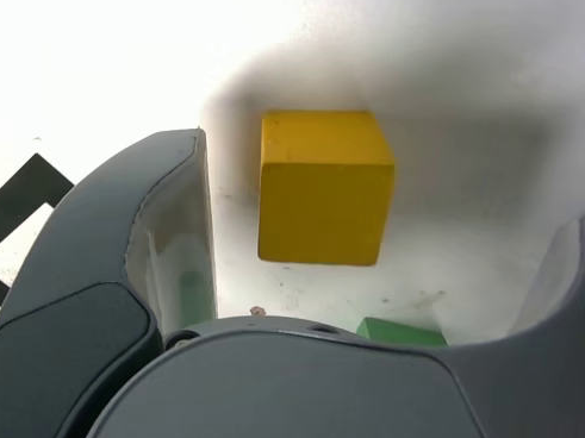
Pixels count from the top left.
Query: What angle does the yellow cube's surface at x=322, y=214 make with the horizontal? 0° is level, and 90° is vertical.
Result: 3°
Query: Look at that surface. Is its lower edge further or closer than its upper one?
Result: Further
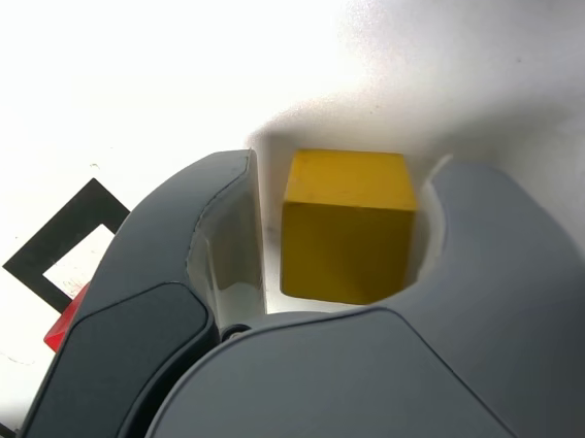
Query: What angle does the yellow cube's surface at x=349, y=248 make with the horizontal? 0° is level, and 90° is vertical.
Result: 11°
